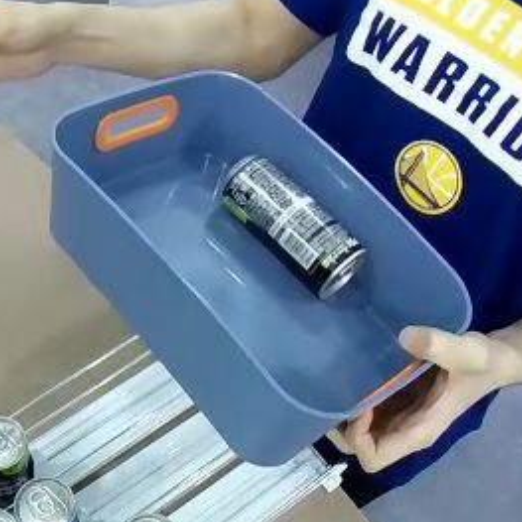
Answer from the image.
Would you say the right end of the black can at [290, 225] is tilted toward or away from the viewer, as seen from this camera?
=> toward
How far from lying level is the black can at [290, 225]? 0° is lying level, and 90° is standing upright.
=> 2 deg
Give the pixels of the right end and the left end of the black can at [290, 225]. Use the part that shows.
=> [348, 282] and [230, 170]
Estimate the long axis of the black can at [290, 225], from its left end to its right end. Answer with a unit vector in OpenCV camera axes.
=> x=0.68, y=0.67, z=-0.30
